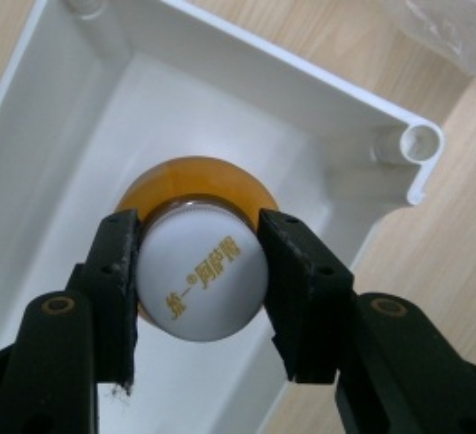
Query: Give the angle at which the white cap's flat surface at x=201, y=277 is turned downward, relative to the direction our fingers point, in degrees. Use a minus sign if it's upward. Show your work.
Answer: Normal (right, down, forward): x=0.21, y=0.01, z=-0.98
Fingers: x=-0.17, y=-0.30, z=0.94
Result: -17
